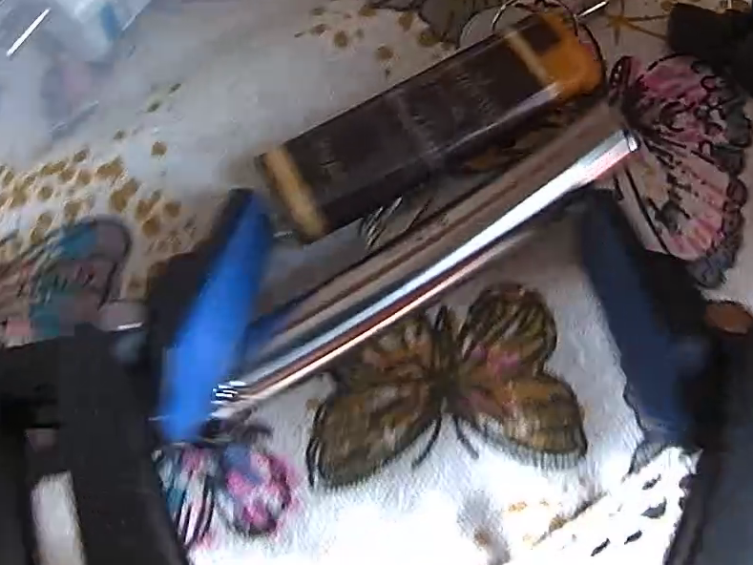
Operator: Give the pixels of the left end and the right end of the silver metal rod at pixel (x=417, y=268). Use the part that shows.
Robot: (x=204, y=400) and (x=618, y=116)
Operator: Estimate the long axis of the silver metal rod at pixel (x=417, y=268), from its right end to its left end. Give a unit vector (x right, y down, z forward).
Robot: x=-0.82, y=0.57, z=0.00
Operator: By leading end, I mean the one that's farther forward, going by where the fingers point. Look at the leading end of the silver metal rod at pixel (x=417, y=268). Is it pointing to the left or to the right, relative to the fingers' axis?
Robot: Right.
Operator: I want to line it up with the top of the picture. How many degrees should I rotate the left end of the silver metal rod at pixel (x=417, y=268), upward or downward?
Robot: Turn it up by 34°.
